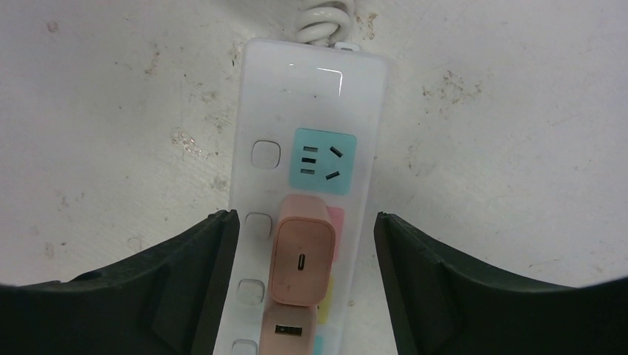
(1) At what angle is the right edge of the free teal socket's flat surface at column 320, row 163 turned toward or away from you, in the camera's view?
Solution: 2 deg away from me
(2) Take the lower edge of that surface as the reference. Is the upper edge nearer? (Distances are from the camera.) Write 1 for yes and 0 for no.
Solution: 1
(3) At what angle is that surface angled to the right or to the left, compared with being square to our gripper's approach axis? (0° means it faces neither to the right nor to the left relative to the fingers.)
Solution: 1 deg to the right
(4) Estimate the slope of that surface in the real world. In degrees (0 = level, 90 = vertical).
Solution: 0 deg
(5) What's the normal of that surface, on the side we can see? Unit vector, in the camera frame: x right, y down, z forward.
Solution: (0.02, 0.20, -0.98)
